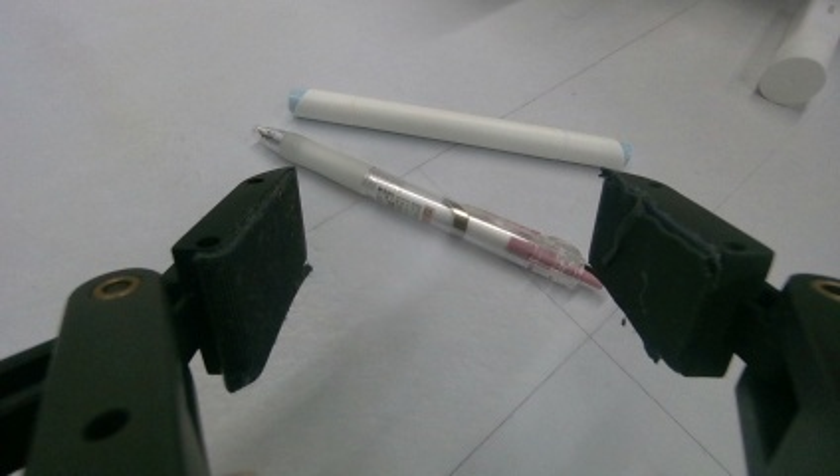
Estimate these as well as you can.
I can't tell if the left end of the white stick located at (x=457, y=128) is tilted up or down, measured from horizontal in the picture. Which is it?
up
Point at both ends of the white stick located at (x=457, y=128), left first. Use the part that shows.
(x=289, y=101) and (x=629, y=157)
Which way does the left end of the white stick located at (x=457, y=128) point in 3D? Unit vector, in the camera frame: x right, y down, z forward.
(-0.99, -0.17, 0.02)
